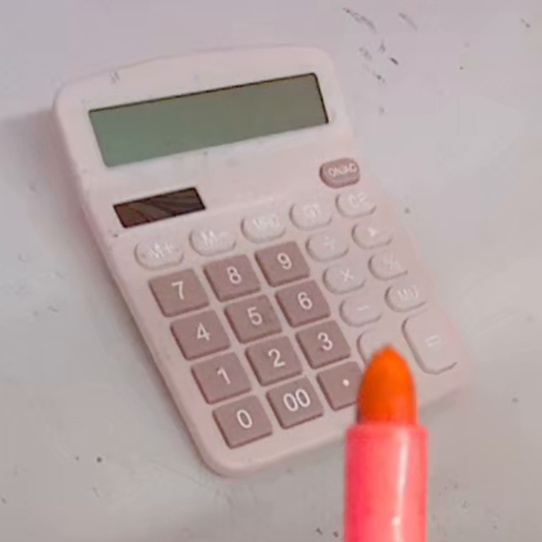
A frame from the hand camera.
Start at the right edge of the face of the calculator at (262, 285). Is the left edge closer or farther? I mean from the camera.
Closer
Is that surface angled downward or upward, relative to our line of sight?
Upward
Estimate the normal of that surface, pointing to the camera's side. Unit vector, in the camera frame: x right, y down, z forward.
(0.24, -0.60, -0.77)
